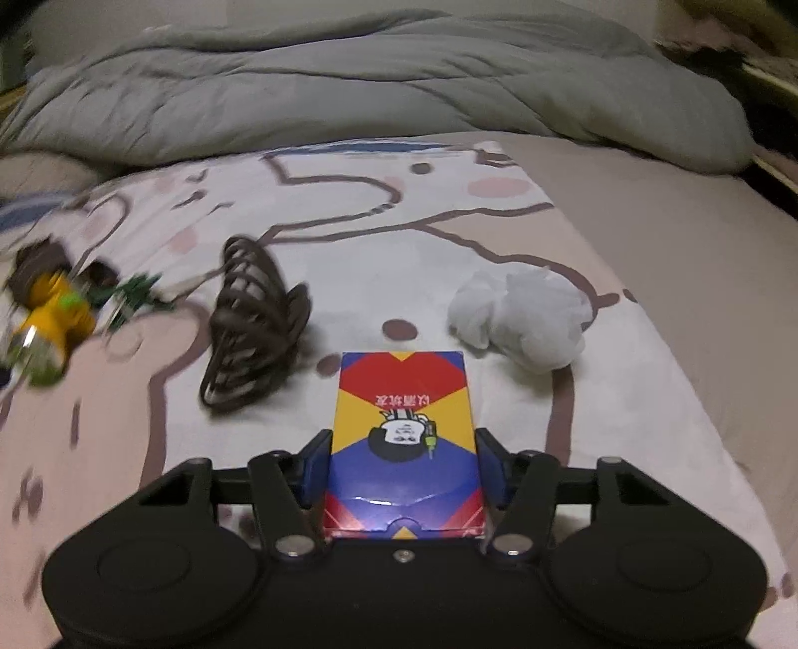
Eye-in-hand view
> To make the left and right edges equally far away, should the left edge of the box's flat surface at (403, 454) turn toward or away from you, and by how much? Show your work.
Normal (right, down, forward): x=-0.03, y=-0.73, z=-0.68
Result: turn it toward me by 1°
